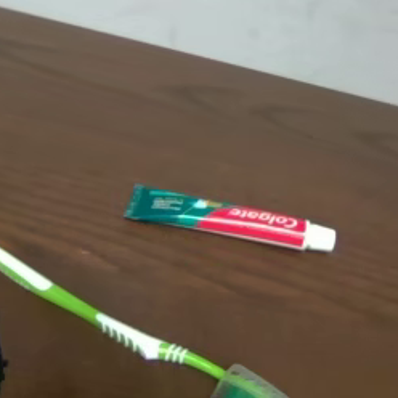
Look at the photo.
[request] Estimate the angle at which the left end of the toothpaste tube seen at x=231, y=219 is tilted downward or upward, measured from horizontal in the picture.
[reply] 11° upward
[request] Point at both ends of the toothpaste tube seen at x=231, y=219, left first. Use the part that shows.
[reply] x=128, y=200 and x=335, y=239
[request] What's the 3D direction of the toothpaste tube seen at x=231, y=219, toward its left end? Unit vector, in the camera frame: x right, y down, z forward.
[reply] (-0.98, -0.19, 0.01)
